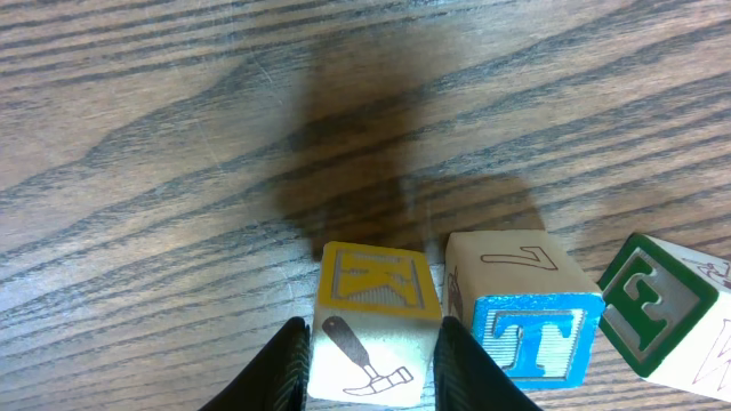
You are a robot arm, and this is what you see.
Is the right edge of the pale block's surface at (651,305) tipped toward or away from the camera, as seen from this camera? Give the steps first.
Normal (right, down, forward): x=-0.95, y=-0.30, z=-0.14
Result: toward
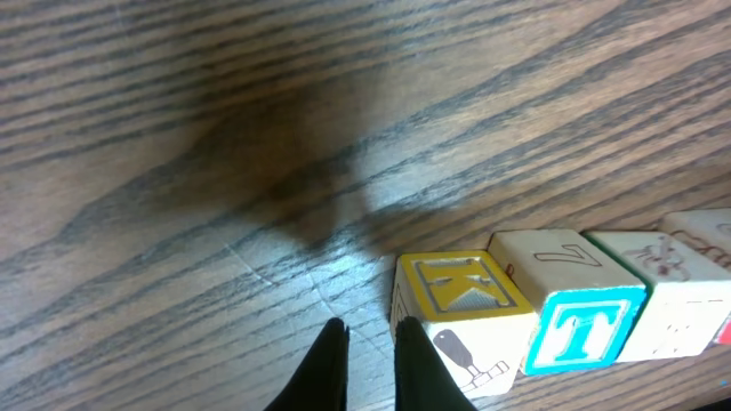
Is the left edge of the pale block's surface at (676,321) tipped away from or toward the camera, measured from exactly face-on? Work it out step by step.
Normal (right, down, forward): x=0.17, y=0.38, z=-0.91
Result: toward
